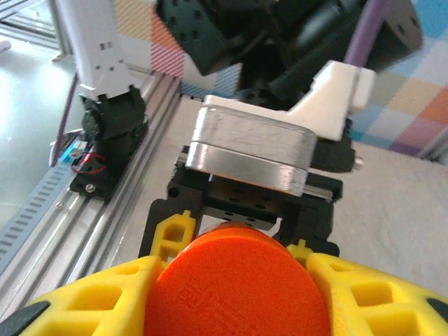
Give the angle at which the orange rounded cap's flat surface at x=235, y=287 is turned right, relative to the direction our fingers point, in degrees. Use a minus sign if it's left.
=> -1
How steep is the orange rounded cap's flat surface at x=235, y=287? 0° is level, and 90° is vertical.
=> 29°
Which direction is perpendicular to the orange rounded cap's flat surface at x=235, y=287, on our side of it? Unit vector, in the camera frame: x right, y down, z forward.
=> [-0.02, -0.26, -0.97]
